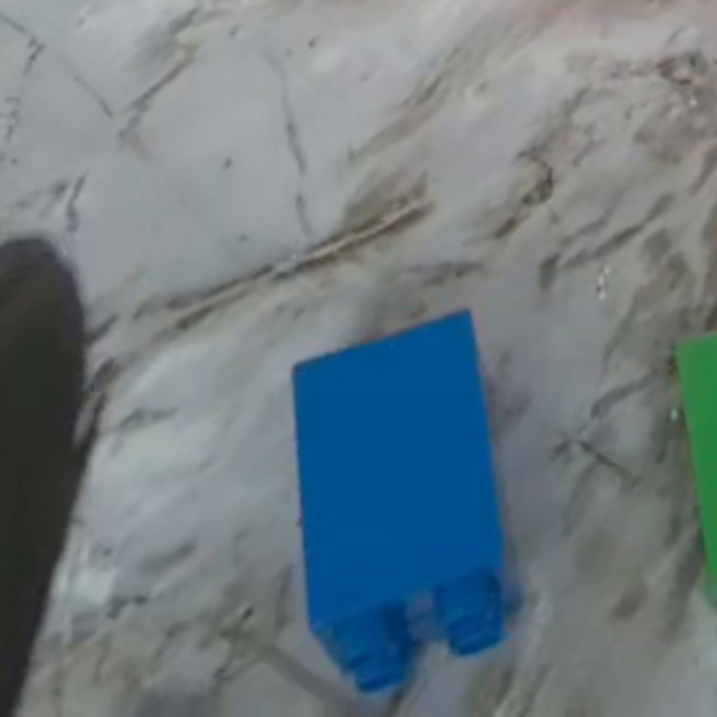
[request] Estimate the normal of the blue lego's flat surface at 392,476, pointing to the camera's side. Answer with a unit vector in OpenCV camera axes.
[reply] [-0.19, -0.34, -0.92]
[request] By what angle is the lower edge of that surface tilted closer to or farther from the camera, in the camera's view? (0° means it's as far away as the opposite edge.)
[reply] 17 degrees closer.
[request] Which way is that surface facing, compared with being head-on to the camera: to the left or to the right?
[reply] Left.
